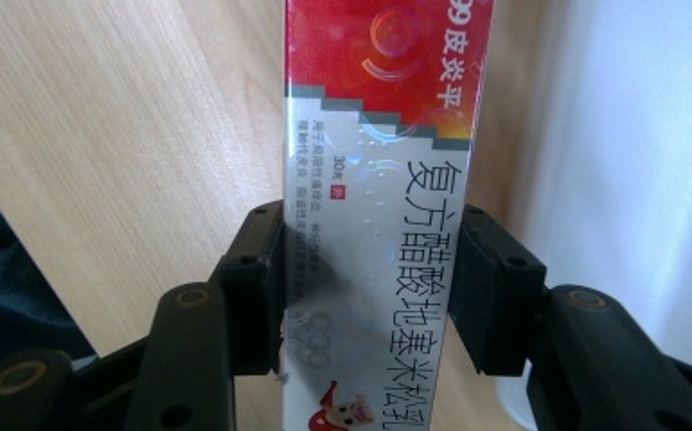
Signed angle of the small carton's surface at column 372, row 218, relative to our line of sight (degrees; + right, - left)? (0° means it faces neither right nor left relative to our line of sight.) 4
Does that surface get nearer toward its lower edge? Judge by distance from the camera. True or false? false
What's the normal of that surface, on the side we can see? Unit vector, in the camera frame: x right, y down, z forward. x=0.00, y=0.25, z=-0.97
